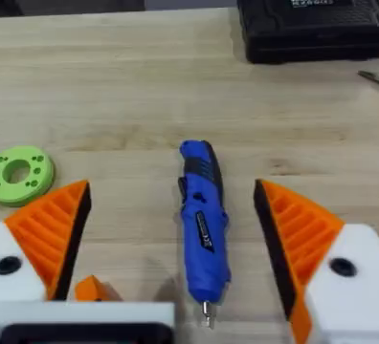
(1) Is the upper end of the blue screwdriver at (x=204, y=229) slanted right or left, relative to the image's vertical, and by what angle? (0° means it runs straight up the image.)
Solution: 4° left.
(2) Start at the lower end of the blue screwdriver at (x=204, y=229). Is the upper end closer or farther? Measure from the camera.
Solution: Farther.
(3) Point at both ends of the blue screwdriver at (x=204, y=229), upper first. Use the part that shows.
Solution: (x=198, y=139) and (x=210, y=327)
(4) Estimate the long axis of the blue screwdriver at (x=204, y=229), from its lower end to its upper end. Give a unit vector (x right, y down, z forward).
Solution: x=-0.04, y=-0.86, z=0.51
